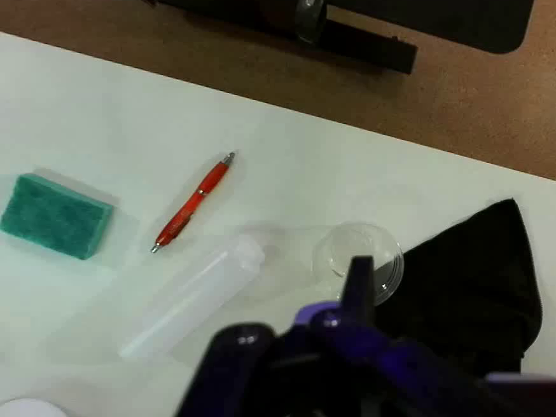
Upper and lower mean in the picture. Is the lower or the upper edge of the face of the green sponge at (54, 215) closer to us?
upper
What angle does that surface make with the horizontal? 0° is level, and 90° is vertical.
3°
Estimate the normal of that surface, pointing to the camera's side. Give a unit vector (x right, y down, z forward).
[0.00, 0.18, -0.98]
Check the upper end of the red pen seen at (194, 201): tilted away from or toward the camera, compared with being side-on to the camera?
toward
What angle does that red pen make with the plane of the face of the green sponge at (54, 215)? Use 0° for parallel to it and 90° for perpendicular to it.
1°
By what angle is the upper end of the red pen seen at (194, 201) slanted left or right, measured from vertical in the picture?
right by 38°
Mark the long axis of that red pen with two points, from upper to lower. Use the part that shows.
(233, 151) and (153, 253)
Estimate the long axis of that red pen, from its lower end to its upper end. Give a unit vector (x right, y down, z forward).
[0.60, -0.79, -0.16]
